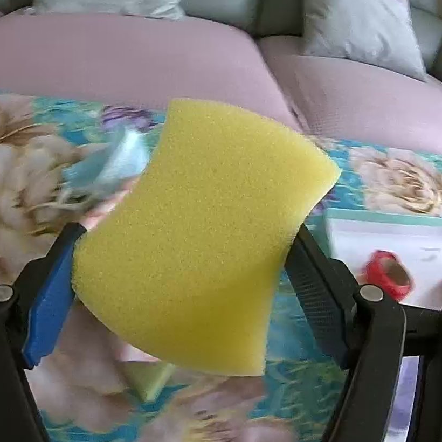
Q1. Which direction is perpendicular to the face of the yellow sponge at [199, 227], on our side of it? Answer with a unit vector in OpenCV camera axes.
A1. x=0.11, y=-0.31, z=-0.94

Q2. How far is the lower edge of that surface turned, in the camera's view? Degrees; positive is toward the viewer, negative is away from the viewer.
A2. 17

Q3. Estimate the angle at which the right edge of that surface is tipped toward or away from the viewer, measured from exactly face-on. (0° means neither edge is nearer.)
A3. 3° away from the viewer

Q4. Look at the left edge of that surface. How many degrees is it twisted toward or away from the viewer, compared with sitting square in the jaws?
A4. 0°

